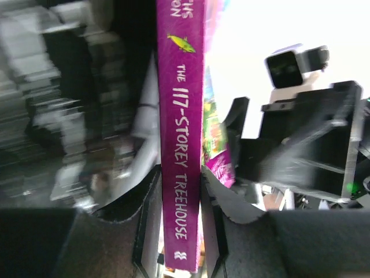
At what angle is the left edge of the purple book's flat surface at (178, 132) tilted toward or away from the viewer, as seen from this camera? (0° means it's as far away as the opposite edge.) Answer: away by 6°
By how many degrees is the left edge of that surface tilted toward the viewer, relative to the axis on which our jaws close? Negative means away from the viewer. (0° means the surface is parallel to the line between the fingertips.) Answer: -4
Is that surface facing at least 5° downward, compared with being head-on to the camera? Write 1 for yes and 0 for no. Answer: 1
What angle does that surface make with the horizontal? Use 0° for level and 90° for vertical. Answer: 81°
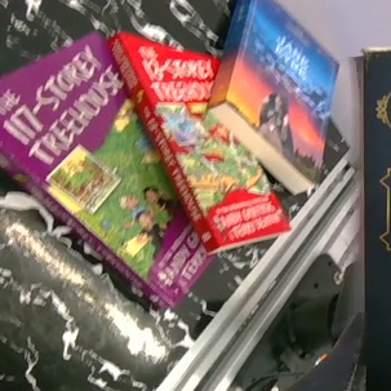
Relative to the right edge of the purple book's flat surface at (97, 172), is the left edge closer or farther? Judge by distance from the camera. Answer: closer
